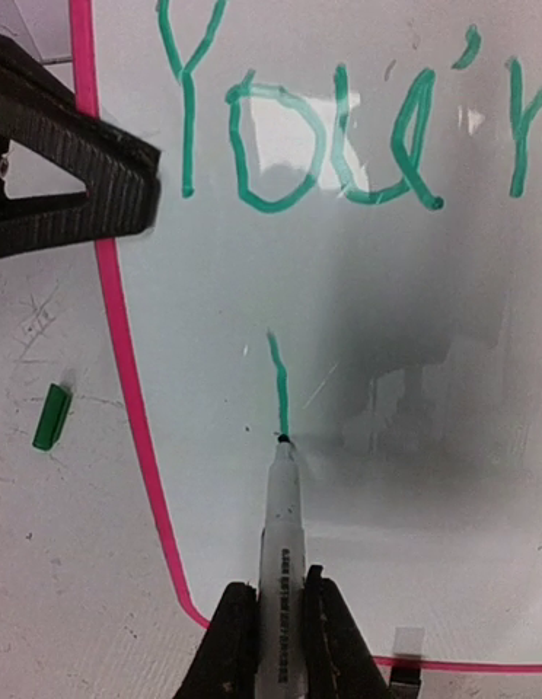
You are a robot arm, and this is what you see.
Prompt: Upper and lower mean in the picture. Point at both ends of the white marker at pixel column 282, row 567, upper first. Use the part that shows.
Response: column 284, row 436 and column 279, row 698

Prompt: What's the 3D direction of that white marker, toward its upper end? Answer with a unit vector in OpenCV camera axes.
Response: (0.03, -0.39, 0.92)

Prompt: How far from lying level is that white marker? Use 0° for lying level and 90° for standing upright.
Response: 37°

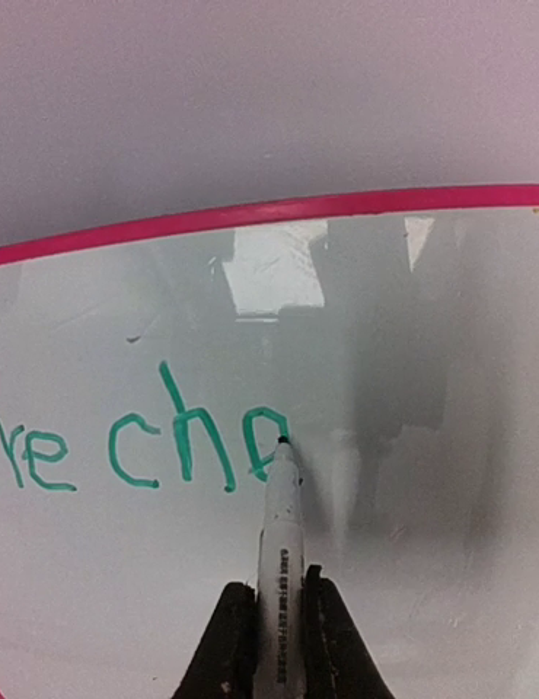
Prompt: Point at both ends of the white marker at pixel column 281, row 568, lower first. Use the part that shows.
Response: column 276, row 698 and column 285, row 437

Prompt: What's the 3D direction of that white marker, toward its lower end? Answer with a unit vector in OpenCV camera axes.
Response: (-0.04, 0.27, -0.96)

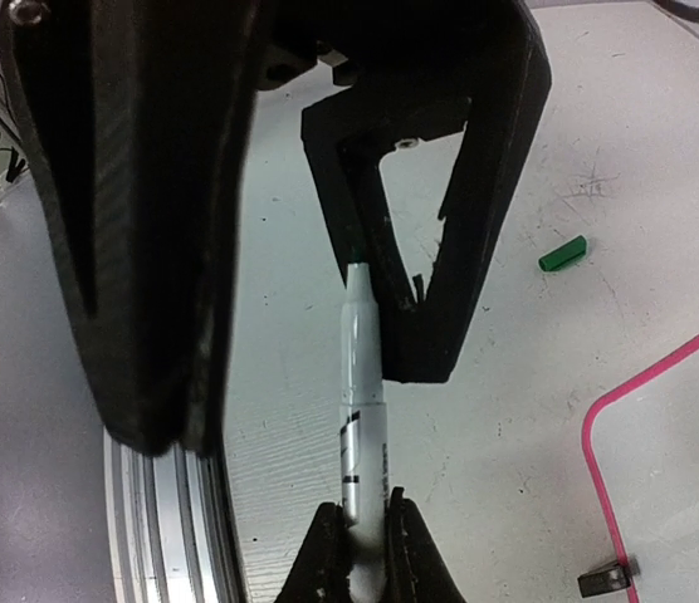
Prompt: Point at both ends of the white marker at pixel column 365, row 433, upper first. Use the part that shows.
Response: column 362, row 264 and column 368, row 602

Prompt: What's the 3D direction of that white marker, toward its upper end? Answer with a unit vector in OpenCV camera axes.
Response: (-0.01, -0.97, 0.26)

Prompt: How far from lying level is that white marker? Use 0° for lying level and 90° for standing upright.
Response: 14°

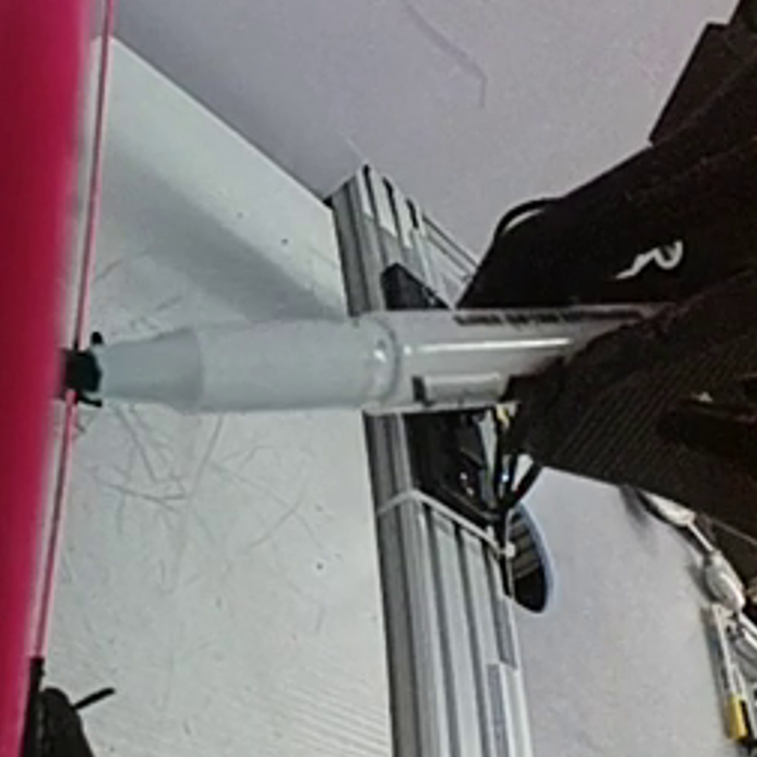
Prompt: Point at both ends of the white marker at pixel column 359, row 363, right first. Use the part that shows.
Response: column 649, row 332 and column 70, row 383

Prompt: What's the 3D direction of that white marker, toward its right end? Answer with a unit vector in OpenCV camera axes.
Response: (0.82, -0.07, 0.57)

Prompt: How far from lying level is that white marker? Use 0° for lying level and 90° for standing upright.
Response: 25°

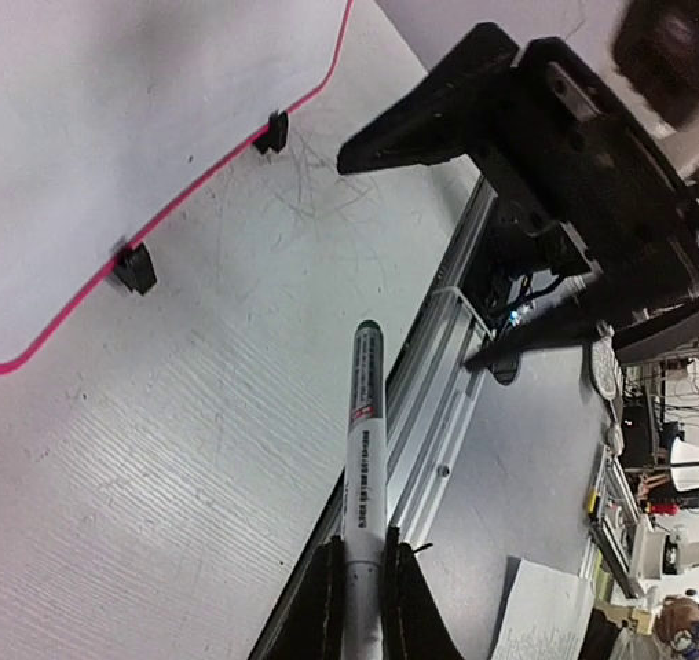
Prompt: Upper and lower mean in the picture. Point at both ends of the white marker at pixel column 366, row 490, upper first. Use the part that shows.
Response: column 373, row 321 and column 359, row 659

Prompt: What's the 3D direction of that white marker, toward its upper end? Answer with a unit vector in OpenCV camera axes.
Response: (0.06, -0.55, 0.83)

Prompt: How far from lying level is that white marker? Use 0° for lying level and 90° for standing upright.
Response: 28°

